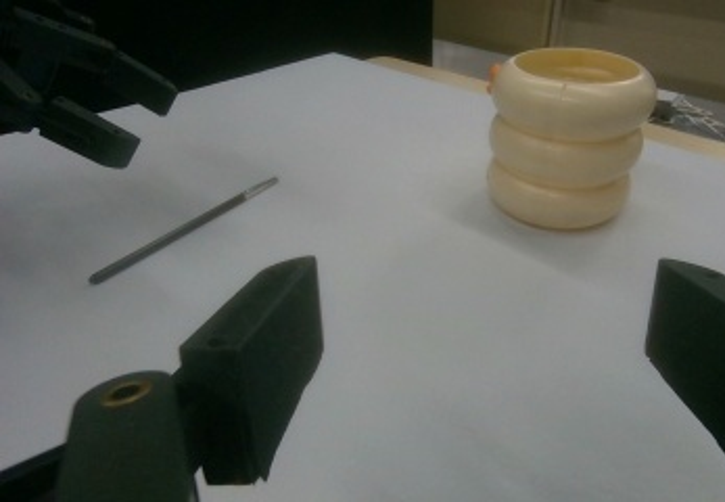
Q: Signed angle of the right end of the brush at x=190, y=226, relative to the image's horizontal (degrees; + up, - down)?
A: 29
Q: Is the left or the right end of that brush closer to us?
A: the left end
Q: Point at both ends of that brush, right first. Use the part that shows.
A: x=276, y=178 and x=90, y=283
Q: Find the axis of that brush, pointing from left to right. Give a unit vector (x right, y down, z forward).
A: [0.63, -0.53, 0.57]
